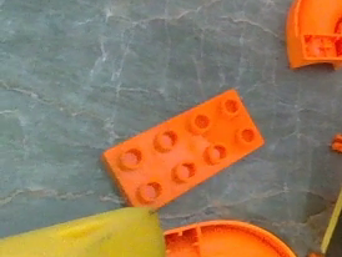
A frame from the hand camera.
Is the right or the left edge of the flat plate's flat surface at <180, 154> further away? Right
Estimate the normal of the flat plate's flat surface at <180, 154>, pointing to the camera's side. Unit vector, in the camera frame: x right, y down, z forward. (0.25, -0.17, -0.95)
